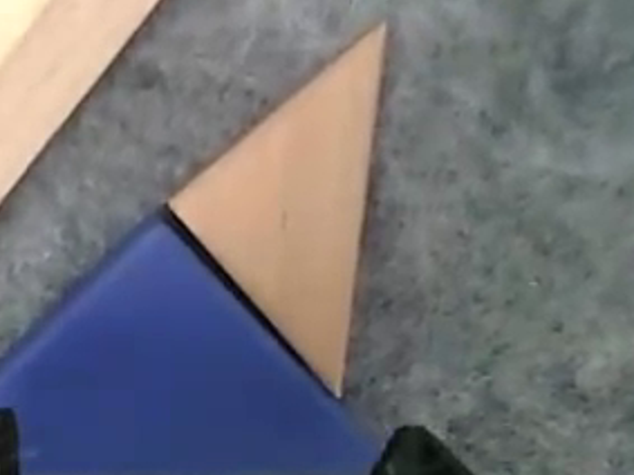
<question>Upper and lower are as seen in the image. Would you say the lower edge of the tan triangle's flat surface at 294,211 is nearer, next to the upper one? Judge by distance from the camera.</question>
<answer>No.</answer>
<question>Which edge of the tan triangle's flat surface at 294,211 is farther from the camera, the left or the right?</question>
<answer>Right.</answer>
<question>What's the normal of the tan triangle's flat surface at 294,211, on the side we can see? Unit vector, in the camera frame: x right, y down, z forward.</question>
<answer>[0.27, 0.19, -0.94]</answer>
